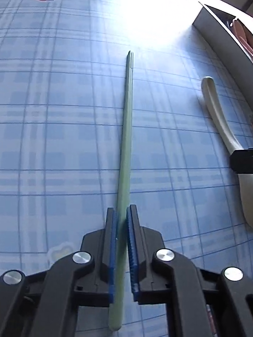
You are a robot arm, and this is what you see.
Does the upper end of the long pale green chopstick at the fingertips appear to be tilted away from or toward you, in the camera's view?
away from me
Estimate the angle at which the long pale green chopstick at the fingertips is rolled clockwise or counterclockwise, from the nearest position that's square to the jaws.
4° clockwise
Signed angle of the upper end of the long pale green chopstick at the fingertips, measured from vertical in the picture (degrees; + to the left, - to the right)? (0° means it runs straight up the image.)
-3
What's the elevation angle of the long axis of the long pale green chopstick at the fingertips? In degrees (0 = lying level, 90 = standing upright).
4°
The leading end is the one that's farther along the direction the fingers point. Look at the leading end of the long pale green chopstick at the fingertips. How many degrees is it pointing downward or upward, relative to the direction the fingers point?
46° upward
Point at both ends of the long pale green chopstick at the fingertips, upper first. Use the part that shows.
129,51 and 116,331
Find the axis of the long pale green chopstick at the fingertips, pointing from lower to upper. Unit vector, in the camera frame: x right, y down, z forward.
(0.04, -0.89, 0.45)
